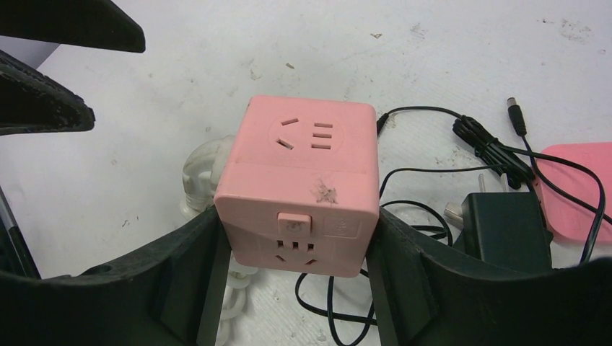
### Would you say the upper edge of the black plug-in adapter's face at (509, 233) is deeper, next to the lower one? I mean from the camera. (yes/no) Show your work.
Normal (right, down, forward): [-0.26, -0.39, -0.88]
Result: yes

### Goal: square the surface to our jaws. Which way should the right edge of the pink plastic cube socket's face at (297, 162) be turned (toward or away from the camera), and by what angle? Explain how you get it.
Normal (right, down, forward): [0.01, -0.64, -0.77]
Line between the fingertips: [1.00, 0.00, 0.01]
Result: 0 deg

